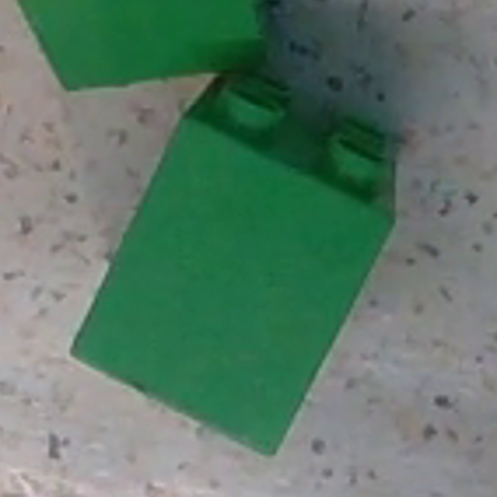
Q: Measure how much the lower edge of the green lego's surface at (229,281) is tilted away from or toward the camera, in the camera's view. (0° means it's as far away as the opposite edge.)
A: 19° away
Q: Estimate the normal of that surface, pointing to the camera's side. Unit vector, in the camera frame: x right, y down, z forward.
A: (-0.10, 0.30, -0.95)
